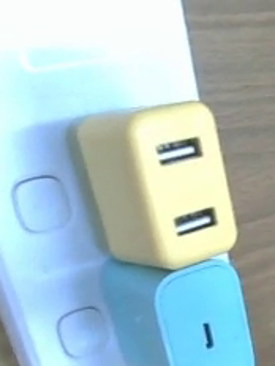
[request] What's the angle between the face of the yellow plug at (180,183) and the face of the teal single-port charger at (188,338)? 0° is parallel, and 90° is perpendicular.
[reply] 1°.
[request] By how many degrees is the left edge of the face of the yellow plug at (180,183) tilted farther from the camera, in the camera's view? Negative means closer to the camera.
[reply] -27
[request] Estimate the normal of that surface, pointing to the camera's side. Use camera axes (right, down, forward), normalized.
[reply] [0.39, 0.01, -0.92]
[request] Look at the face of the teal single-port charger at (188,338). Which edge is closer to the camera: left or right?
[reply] Left.
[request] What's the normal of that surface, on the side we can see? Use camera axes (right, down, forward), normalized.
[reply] [0.40, 0.02, -0.92]
